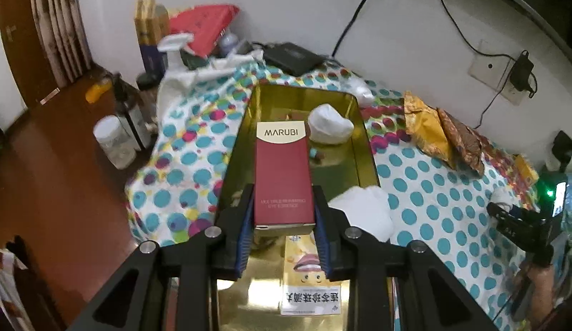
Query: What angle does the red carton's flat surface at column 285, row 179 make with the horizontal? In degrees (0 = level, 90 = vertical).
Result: 13°
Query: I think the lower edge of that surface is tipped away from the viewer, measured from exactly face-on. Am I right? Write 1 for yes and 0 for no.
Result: 0
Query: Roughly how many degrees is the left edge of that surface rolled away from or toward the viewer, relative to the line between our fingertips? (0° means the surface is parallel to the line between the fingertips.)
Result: toward the viewer by 1°
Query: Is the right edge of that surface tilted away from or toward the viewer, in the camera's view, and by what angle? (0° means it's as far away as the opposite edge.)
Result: away from the viewer by 2°
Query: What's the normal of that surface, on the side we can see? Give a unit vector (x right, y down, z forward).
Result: x=0.04, y=-0.41, z=-0.91
